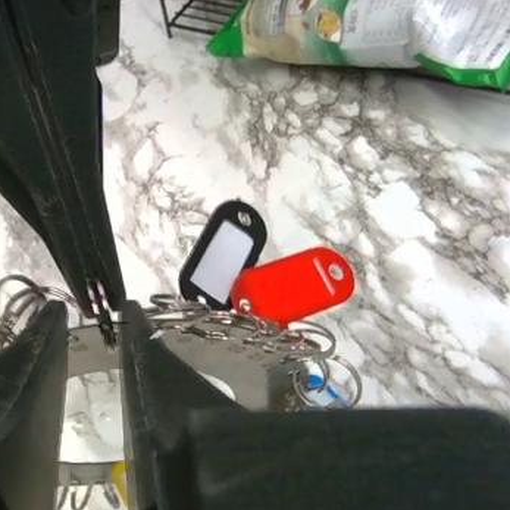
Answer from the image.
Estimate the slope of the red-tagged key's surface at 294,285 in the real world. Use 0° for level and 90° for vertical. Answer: 28°
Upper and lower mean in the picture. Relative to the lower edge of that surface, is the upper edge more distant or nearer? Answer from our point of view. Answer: more distant
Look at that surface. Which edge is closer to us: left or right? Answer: left
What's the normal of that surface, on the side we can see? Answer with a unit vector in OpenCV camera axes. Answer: x=0.40, y=-0.50, z=-0.77
